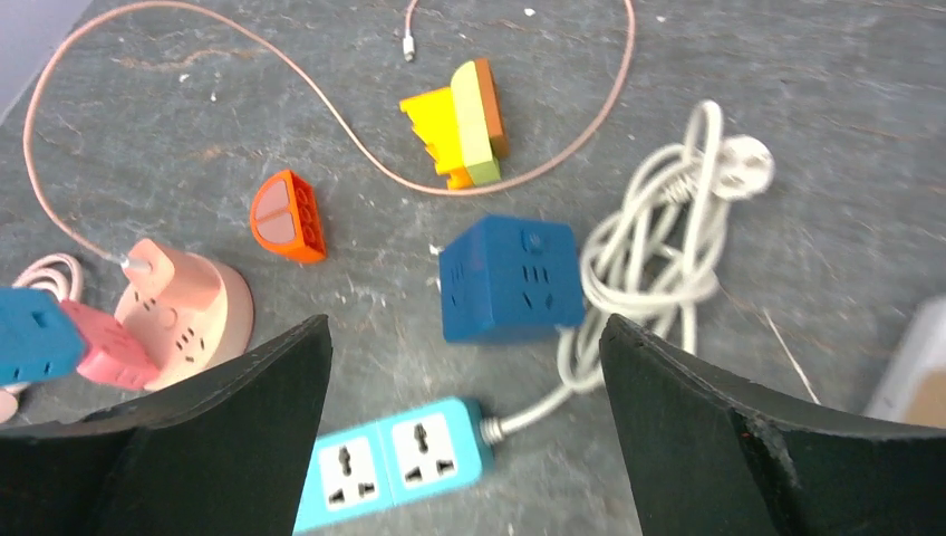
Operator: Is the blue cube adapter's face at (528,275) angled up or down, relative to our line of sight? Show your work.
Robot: Normal (right, down, forward): [0.41, -0.31, -0.85]
Result: up
